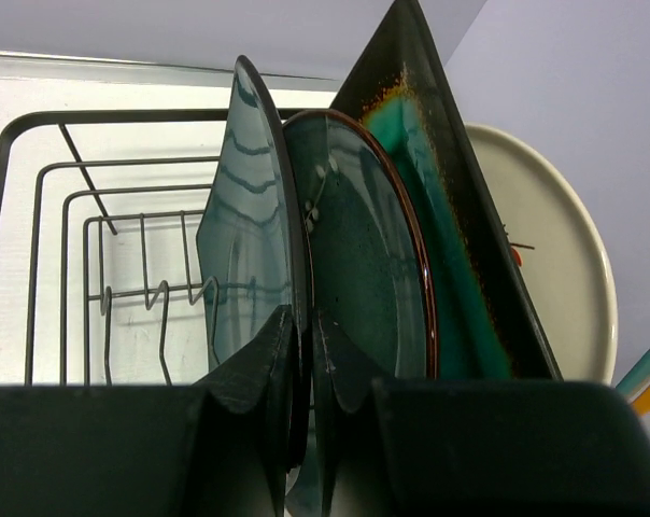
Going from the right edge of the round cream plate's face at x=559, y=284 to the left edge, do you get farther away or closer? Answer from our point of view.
farther away
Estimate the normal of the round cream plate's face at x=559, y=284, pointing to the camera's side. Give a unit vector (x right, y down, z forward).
(-0.83, -0.03, -0.55)
